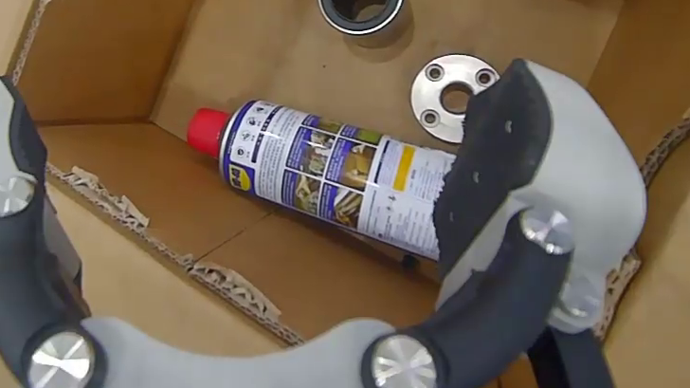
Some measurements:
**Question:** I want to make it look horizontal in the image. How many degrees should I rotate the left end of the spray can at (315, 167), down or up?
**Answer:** Turn it down by 20°.

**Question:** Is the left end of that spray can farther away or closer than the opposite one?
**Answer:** Farther away.

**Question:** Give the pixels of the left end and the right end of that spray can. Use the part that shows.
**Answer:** (191, 121) and (449, 217)

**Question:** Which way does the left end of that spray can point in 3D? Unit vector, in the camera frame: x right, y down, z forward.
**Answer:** (-0.93, -0.33, 0.16)

